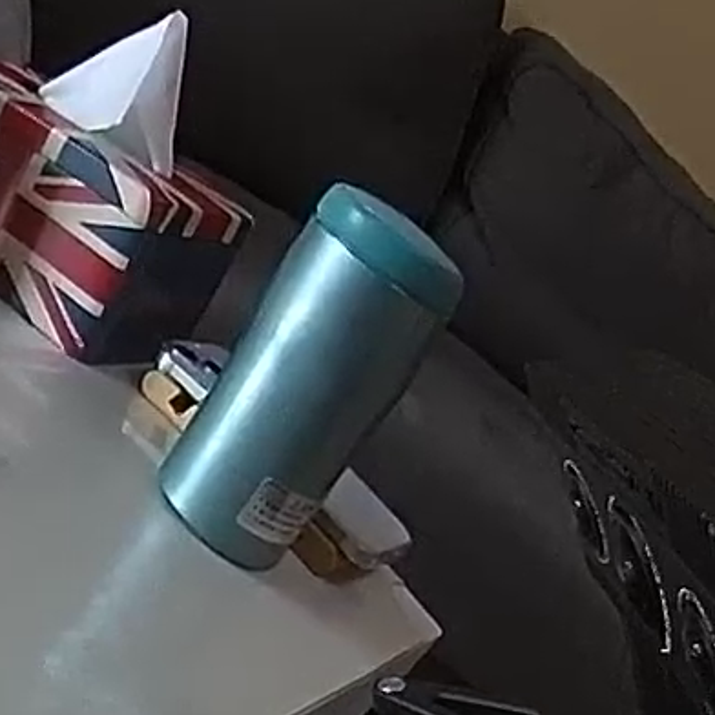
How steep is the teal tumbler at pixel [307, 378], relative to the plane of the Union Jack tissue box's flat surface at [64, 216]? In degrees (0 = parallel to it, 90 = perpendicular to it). 1 degree.
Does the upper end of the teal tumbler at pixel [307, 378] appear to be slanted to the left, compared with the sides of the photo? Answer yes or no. No.
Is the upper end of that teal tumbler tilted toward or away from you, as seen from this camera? Toward me.
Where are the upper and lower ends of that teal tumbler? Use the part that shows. [406, 218] and [198, 537]
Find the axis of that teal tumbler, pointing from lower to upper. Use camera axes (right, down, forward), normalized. (0.58, -0.78, -0.21)
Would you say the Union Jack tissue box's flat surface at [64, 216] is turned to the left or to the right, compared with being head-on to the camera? To the left.
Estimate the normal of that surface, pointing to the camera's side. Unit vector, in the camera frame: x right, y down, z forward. (-0.32, 0.04, -0.95)
